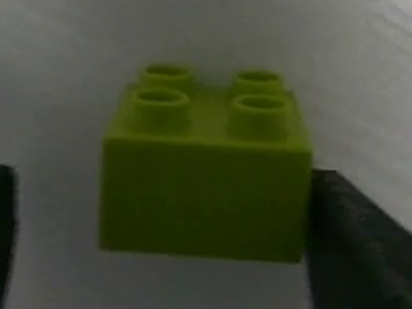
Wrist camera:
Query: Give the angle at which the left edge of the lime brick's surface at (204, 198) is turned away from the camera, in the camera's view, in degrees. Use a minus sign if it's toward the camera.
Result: 0
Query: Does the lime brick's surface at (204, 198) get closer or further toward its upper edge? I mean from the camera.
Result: Closer.
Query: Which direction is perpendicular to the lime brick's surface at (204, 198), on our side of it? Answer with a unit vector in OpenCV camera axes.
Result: x=0.01, y=0.38, z=-0.93
